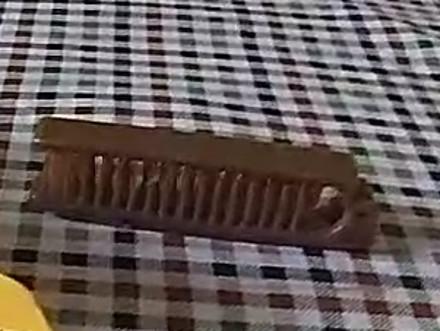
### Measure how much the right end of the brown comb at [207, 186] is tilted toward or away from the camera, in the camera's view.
Away by 4°.

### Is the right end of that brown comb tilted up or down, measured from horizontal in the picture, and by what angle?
Down by 7°.

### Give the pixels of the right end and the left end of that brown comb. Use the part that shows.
[379, 209] and [33, 166]

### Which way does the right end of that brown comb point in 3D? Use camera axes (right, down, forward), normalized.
[0.99, 0.11, 0.08]

